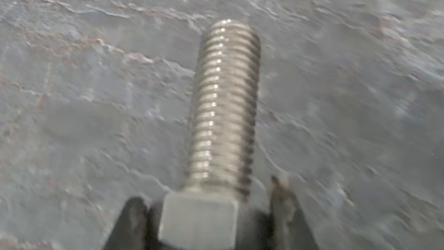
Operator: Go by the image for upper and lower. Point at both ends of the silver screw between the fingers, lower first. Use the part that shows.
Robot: <218, 200> and <228, 19>
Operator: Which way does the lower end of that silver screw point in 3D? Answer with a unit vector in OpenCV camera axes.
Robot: (-0.06, 0.91, -0.41)
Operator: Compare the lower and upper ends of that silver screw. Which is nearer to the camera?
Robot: The lower end
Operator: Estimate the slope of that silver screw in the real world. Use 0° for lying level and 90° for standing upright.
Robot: 14°
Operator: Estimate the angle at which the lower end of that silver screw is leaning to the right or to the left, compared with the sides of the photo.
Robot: 3° to the left
